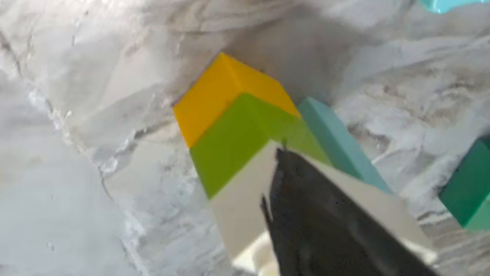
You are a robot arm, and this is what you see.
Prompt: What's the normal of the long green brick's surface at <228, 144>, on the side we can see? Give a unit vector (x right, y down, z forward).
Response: x=-0.64, y=-0.28, z=-0.71

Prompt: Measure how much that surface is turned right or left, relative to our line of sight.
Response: Left by 43°.

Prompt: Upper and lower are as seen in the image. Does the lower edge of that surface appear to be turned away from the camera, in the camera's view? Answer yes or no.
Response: No.

